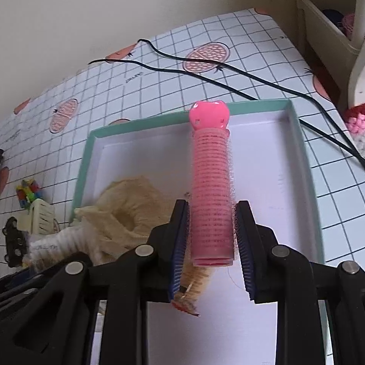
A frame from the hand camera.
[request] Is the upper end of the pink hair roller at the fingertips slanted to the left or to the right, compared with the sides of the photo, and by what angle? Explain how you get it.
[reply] Ends: upper (209,101); lower (213,266)
Result: to the left by 1 deg
